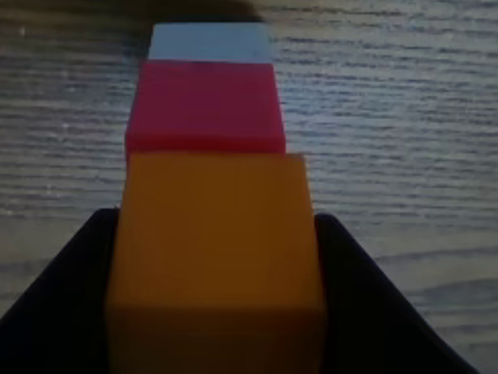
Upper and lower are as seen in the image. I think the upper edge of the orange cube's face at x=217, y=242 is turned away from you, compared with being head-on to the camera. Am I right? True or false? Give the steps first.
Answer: Normal (right, down, forward): x=0.06, y=-0.60, z=-0.80
Result: true
